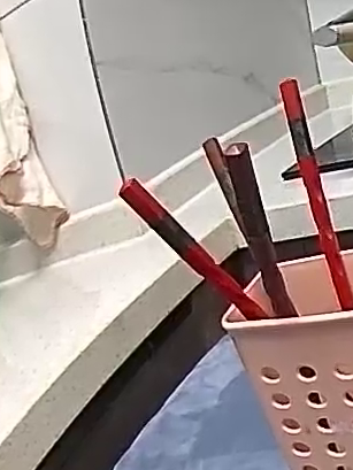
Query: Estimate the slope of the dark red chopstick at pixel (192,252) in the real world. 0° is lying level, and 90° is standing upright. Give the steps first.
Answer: Ends: left (122,182); right (265,322)
Axis, right to left (right, down, forward): x=-0.68, y=-0.64, z=-0.35
Up: x=-0.37, y=-0.90, z=-0.24
Result: 66 degrees
